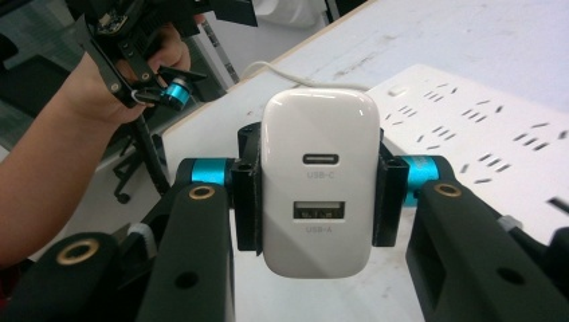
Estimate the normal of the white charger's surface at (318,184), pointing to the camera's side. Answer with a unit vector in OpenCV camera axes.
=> [-0.05, 0.15, -0.99]
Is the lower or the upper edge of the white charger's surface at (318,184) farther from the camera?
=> lower
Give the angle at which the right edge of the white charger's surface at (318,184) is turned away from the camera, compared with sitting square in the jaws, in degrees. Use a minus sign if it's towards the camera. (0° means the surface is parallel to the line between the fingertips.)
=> -3
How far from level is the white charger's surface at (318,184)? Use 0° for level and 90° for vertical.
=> 62 degrees
